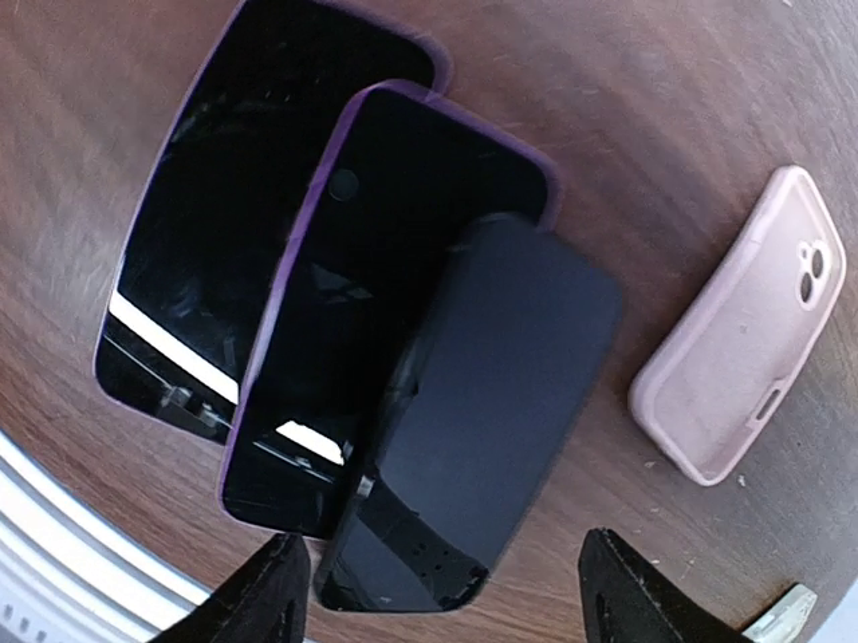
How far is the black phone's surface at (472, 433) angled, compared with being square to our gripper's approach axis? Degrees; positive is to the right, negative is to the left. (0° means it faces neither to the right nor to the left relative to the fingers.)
19
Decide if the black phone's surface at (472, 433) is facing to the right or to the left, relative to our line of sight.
Right
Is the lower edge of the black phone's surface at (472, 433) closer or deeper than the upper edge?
Deeper
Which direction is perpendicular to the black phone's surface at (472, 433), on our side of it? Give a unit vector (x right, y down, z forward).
(0.30, 0.21, -0.93)
